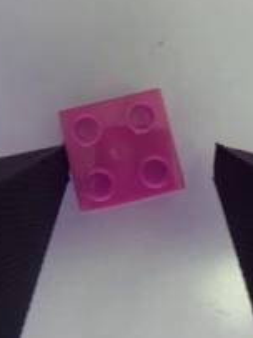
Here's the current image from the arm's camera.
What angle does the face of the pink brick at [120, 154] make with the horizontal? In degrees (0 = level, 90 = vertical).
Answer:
3 degrees
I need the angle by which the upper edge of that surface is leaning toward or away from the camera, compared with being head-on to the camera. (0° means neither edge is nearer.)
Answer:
1 degree toward
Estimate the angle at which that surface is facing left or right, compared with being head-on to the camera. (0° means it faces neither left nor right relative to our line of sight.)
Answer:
4 degrees left
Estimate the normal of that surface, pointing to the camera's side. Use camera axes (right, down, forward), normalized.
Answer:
x=-0.05, y=0.06, z=-1.00
